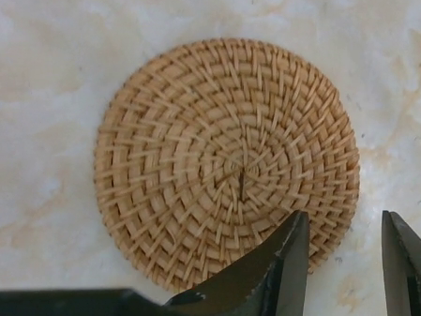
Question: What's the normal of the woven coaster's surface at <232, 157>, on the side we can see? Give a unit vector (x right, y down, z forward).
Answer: x=0.01, y=-0.02, z=-1.00

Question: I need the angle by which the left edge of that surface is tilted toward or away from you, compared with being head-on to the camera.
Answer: Toward by 3 degrees.

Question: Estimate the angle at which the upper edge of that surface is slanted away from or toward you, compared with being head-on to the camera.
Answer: Away by 2 degrees.

